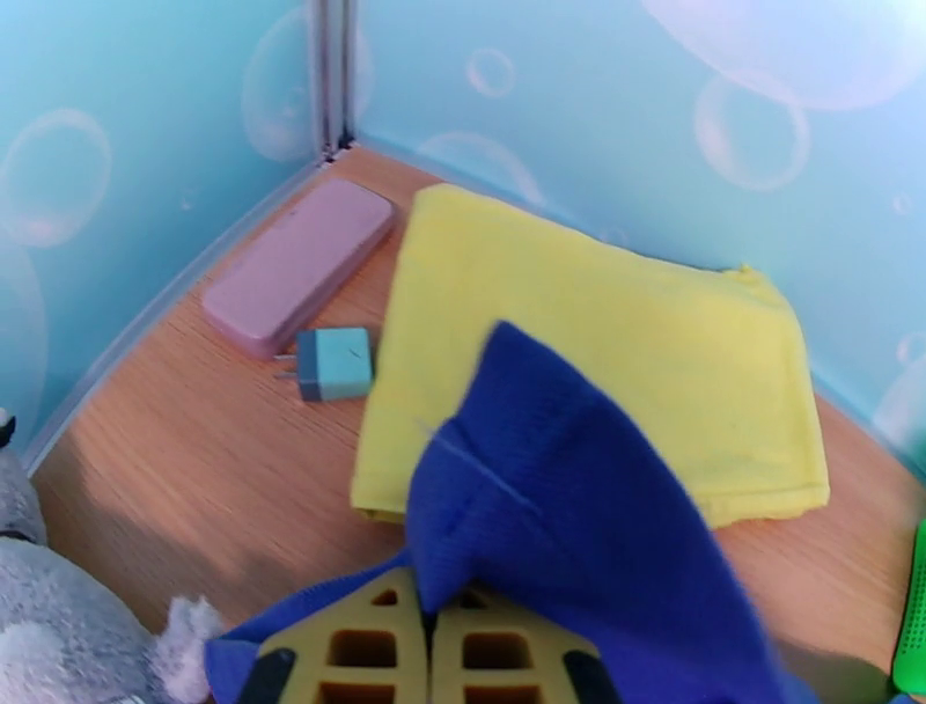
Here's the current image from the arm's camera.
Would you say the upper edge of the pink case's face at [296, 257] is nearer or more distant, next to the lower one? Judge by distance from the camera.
More distant.
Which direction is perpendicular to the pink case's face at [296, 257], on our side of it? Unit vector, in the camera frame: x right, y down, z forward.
[0.18, -0.52, -0.83]
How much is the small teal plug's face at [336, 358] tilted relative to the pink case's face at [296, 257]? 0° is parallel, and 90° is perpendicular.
2 degrees.
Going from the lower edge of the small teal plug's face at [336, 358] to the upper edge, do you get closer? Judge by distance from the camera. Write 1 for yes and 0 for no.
0
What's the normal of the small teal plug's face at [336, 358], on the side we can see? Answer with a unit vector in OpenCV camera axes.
[0.19, -0.49, -0.85]
